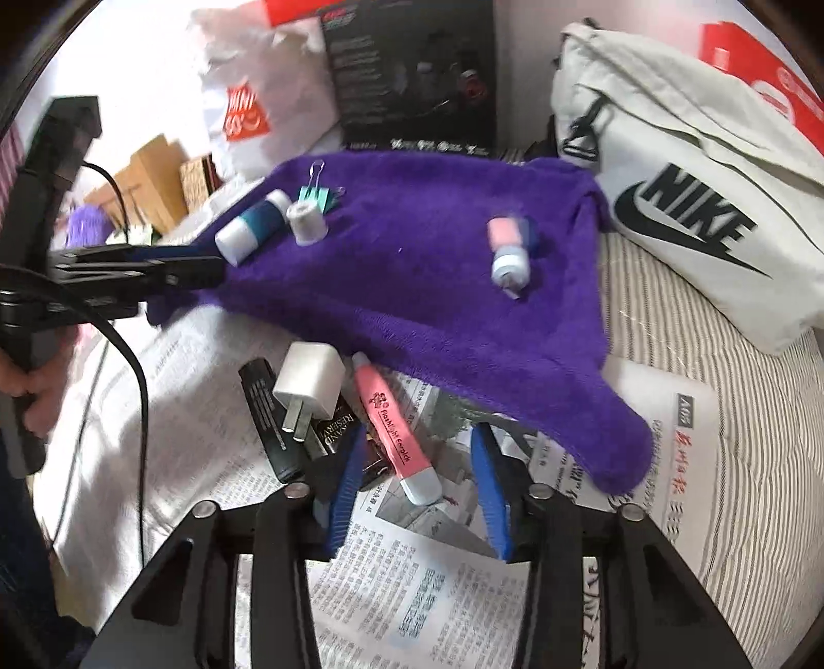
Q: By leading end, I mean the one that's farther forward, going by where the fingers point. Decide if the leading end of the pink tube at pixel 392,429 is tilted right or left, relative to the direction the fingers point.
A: left
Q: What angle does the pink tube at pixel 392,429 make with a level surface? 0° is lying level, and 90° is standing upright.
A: 0 deg
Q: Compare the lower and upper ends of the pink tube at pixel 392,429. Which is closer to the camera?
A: lower
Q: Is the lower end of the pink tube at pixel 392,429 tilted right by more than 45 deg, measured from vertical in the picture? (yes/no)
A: no
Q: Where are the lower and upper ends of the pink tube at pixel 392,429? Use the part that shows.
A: 432,503 and 355,353
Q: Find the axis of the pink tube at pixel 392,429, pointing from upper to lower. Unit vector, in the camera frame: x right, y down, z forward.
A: (0.44, 0.68, -0.58)
